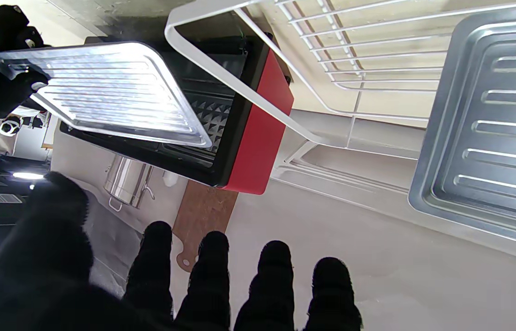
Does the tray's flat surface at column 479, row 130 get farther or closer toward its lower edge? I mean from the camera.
farther

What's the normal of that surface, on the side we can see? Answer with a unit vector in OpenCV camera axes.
(-0.60, 0.26, -0.76)

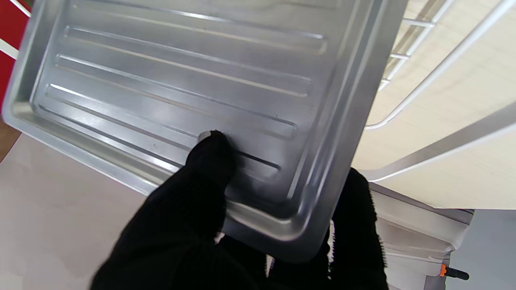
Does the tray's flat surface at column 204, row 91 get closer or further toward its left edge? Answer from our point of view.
further

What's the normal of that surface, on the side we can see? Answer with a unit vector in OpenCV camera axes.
(-0.25, 0.00, -0.97)

